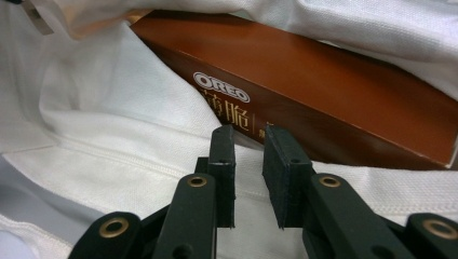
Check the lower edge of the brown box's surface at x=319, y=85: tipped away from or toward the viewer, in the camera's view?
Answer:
toward
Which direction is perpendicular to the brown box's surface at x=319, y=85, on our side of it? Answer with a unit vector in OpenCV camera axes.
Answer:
[-0.08, -0.56, -0.82]
